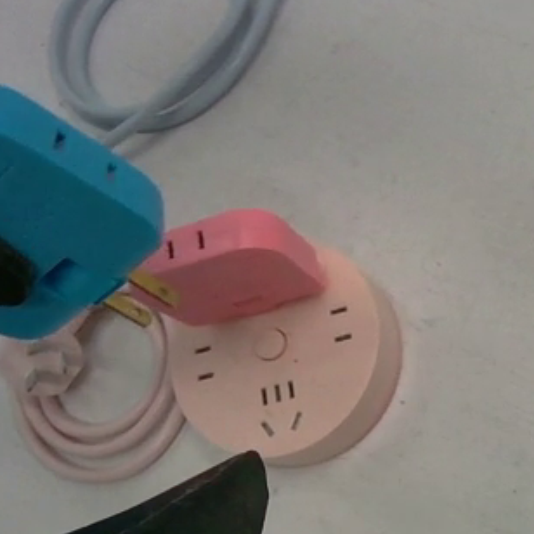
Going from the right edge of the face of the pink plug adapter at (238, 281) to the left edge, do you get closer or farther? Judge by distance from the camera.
closer

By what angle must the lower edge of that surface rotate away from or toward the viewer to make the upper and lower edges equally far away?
turn it toward the viewer by 64 degrees

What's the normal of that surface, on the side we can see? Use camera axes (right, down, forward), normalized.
(0.10, 0.88, -0.46)

